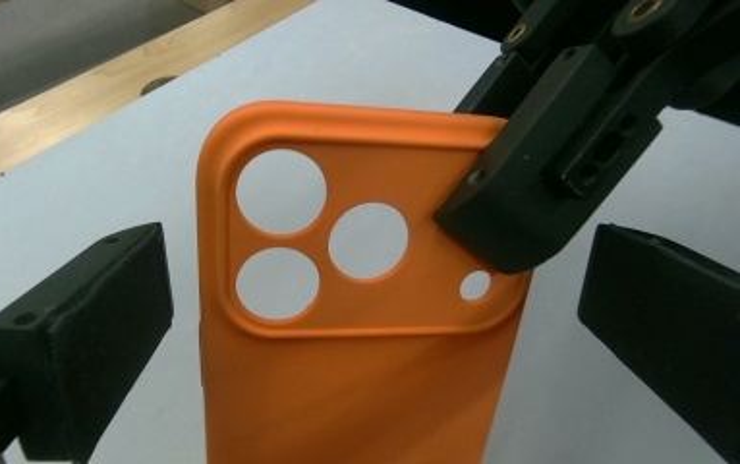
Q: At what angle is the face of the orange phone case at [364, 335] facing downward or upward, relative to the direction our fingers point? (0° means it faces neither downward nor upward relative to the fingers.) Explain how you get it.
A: Normal (right, down, forward): (0.21, 0.41, -0.89)
Fingers: (-0.09, -0.30, 0.95)
Result: 7° down
